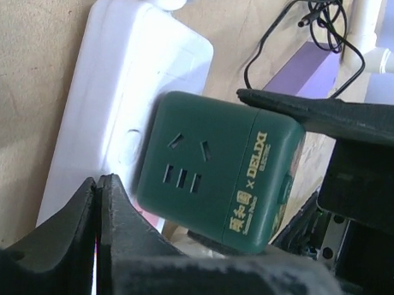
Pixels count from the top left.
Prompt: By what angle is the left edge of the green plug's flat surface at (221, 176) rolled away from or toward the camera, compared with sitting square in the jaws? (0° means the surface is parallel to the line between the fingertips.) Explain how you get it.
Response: Normal (right, down, forward): x=-0.27, y=-0.02, z=-0.96
Line between the fingertips: x=0.98, y=0.00, z=0.21
Result: 28° away

